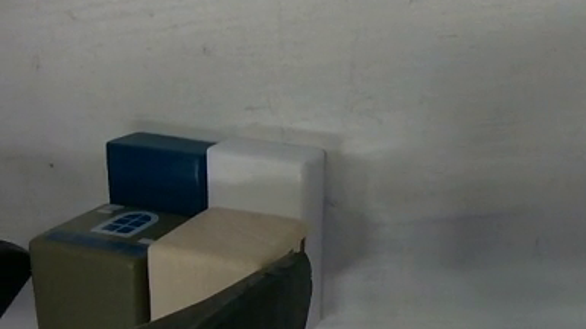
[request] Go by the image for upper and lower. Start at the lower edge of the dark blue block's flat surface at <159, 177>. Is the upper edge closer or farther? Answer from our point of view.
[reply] closer
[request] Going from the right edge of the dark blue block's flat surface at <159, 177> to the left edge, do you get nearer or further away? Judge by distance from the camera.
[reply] further away
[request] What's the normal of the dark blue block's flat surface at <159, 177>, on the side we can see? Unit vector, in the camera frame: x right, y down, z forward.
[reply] [-0.38, 0.19, -0.91]
